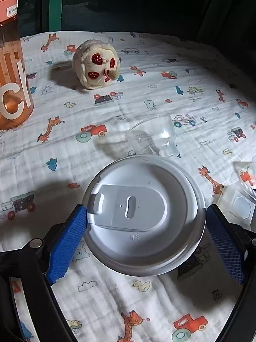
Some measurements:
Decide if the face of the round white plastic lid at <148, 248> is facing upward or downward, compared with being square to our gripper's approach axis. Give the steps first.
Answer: Normal (right, down, forward): (-0.14, -0.35, -0.93)
Fingers: (0.08, -0.33, 0.94)
Result: upward
